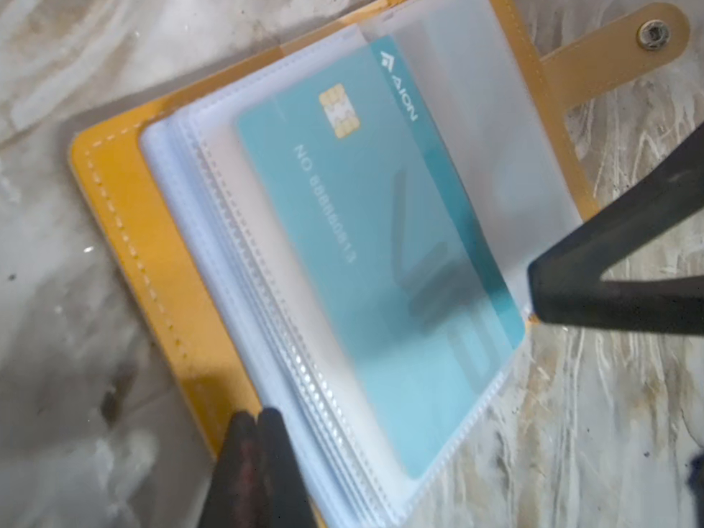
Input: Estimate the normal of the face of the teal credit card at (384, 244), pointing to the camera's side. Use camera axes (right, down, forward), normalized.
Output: [0.66, -0.02, -0.75]
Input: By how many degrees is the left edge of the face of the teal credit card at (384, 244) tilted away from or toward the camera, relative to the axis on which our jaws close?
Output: Toward the camera by 29 deg
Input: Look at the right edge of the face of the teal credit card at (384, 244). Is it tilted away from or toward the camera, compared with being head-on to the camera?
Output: Away from the camera
